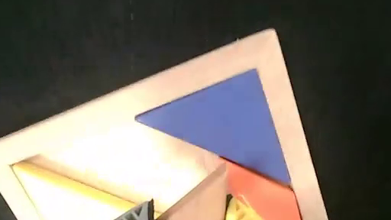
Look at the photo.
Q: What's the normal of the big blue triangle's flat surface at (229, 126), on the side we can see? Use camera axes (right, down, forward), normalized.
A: [0.00, 0.24, -0.97]
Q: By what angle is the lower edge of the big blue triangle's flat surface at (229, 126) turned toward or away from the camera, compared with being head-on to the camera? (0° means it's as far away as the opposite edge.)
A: 17 degrees away
